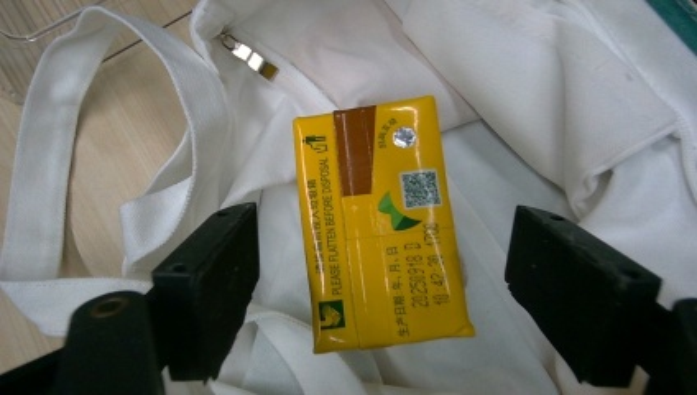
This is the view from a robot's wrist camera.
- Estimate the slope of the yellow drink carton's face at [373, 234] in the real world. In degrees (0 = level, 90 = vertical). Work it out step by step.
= Normal (right, down, forward): x=-0.08, y=-0.16, z=-0.98
Up: x=0.00, y=-0.22, z=-0.98
Result: 6 deg.
